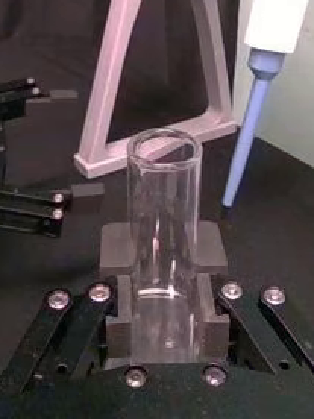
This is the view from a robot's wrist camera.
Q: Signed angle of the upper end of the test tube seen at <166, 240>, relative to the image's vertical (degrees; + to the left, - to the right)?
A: 0
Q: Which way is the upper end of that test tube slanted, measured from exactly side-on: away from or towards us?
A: Towards
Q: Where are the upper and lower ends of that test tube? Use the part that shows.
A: <166, 128> and <166, 364>
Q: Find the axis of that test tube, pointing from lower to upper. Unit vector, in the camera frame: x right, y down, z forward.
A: [0.00, -0.88, -0.47]
